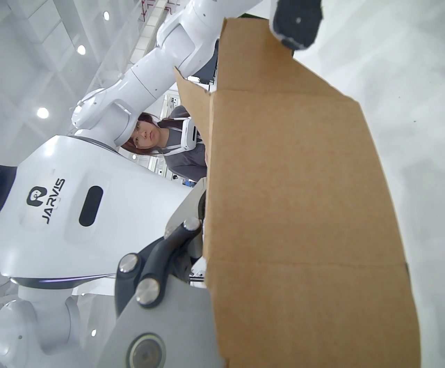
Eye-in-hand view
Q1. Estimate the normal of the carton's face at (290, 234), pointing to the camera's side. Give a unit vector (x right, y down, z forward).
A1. x=-0.01, y=-0.36, z=-0.93

